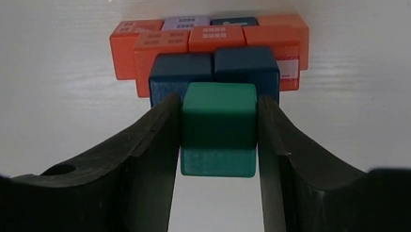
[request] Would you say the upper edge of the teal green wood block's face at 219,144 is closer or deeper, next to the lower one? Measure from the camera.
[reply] Closer
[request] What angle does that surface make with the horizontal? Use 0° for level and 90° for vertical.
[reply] 10 deg
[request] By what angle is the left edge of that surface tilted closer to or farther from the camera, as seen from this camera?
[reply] 3 deg farther
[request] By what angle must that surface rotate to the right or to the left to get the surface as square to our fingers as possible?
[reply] Turn it 1 deg right
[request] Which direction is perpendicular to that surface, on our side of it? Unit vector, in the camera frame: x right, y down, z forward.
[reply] [-0.09, 0.37, -0.92]
